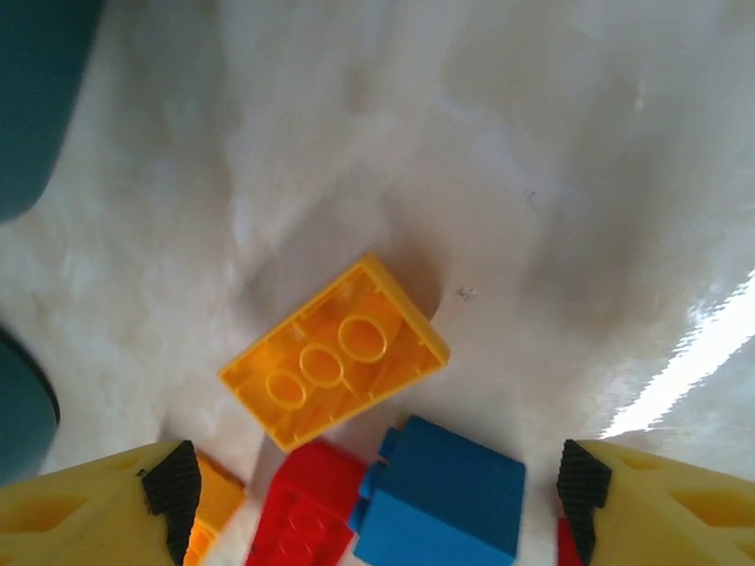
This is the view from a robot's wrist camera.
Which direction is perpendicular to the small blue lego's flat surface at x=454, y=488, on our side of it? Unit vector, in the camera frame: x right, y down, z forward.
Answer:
x=0.20, y=-0.84, z=-0.51
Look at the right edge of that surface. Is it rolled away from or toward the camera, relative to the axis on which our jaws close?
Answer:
Away.
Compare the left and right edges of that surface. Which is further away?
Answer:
The right edge.
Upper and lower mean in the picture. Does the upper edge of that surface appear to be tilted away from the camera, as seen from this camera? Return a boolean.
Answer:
True
